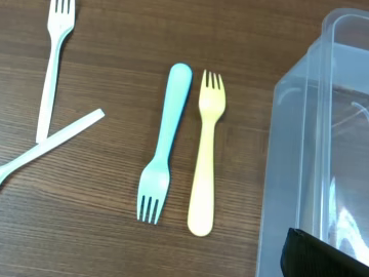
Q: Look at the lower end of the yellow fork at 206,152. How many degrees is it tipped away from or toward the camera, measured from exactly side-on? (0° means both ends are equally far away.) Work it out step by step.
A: Ends: lower 198,235; upper 213,71
Axis, upper to lower (right, down, forward): [-0.11, 0.95, -0.29]
Result: 16° toward
